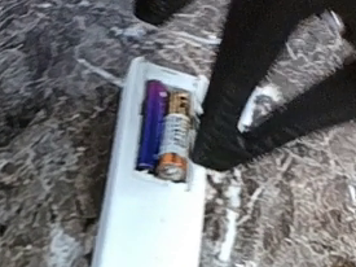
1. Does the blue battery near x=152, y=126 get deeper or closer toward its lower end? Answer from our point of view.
closer
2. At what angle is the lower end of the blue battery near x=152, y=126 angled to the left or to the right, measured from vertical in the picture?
8 degrees left
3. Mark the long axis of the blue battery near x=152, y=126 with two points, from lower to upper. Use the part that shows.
x=145, y=171 and x=158, y=81
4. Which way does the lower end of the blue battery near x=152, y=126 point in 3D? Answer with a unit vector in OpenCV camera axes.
[-0.09, 0.80, -0.59]
